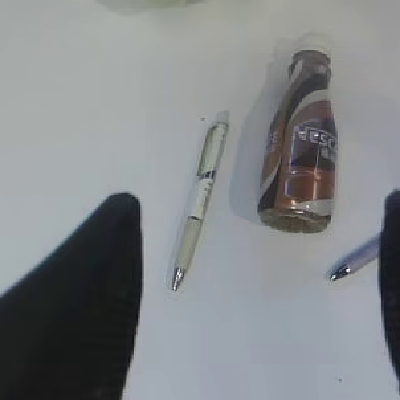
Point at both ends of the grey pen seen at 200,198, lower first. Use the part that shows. 176,291 and 222,110
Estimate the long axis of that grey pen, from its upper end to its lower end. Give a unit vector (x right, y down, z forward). (-0.23, 0.94, -0.26)
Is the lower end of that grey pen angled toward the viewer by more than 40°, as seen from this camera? No
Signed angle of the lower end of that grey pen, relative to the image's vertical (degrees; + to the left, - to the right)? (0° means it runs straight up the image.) 14
